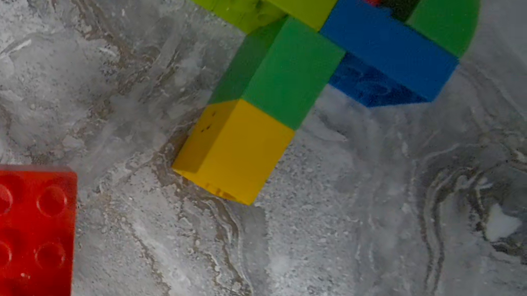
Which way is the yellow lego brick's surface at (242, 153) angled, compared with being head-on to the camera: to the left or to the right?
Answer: Right.
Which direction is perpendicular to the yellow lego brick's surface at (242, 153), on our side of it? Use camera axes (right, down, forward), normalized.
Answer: x=0.52, y=0.07, z=-0.85
